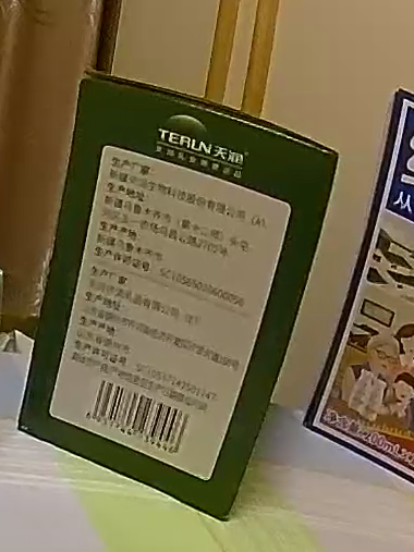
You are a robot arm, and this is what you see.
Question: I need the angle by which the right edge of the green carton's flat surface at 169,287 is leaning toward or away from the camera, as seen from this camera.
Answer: Toward the camera by 11°.

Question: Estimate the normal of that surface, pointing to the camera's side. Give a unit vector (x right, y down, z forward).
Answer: [-0.15, 0.11, -0.98]

